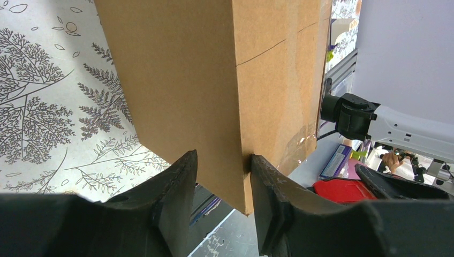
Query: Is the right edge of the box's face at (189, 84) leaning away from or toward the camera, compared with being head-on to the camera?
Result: Toward
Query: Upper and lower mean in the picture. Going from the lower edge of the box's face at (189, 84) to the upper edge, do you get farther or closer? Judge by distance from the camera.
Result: Closer
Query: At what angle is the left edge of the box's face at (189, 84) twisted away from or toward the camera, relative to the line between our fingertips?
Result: Away by 43 deg
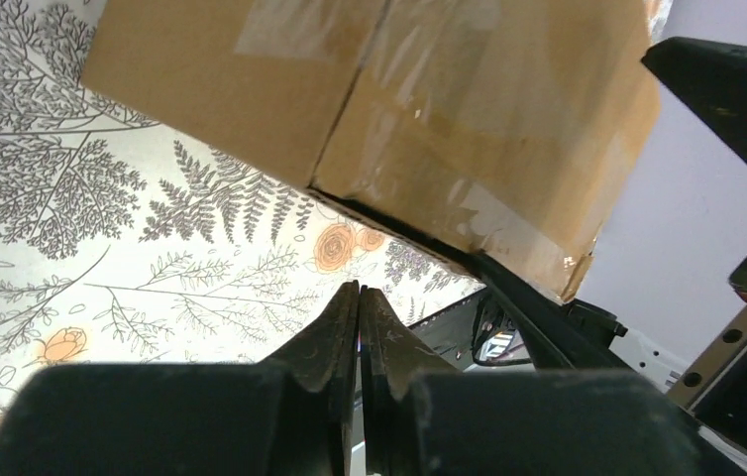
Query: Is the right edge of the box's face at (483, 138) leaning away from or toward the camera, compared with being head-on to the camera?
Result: Away
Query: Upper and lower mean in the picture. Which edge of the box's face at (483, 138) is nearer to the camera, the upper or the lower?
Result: Upper
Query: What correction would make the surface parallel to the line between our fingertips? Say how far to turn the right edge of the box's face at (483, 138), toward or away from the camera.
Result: Turn it toward the camera by 42 deg
